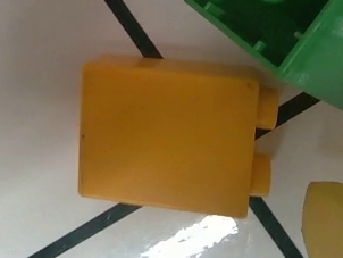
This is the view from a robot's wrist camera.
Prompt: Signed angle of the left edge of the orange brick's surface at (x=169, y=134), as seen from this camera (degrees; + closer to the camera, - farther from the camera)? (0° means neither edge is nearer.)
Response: -7

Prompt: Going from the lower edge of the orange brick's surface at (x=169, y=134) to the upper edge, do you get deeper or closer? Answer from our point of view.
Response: Closer

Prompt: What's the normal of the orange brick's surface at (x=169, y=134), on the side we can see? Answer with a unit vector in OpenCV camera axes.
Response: x=-0.10, y=0.30, z=-0.95

